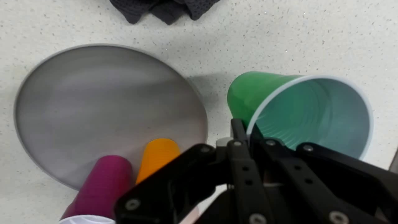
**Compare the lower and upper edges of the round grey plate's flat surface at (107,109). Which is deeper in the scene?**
Lower

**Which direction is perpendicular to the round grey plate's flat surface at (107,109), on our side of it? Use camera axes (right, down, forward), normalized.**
[0.11, 0.49, -0.86]

